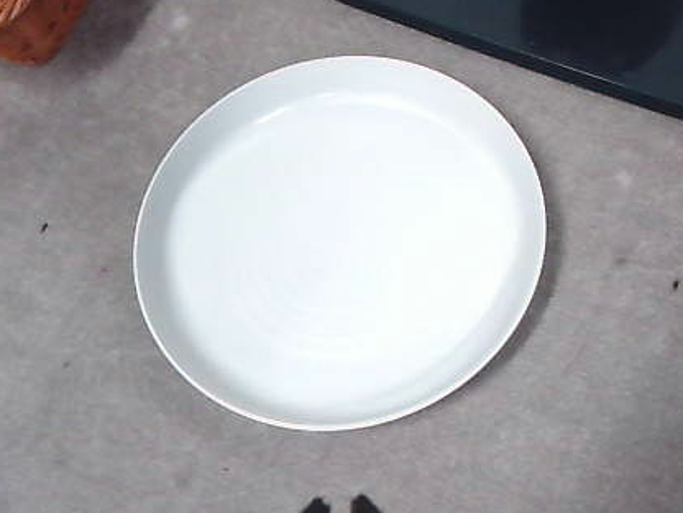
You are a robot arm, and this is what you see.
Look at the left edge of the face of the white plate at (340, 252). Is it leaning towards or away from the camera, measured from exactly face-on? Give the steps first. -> Normal (right, down, forward): [-0.13, -0.44, -0.89]
Result: away
